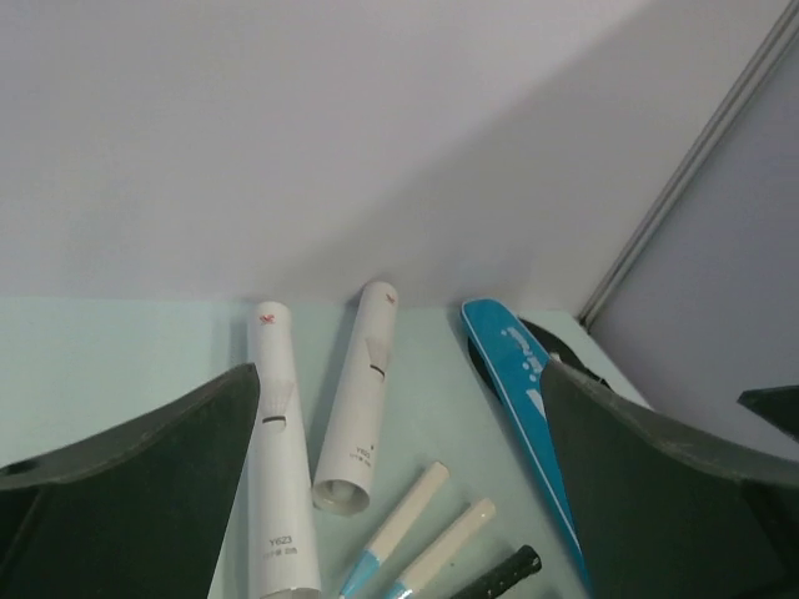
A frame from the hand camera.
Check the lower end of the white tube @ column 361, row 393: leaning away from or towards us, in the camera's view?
Towards
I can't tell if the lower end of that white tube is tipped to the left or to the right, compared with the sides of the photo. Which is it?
Left
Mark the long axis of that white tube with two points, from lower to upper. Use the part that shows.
column 337, row 513 and column 384, row 282
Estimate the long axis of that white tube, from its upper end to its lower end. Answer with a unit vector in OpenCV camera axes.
x=-0.08, y=0.54, z=-0.84
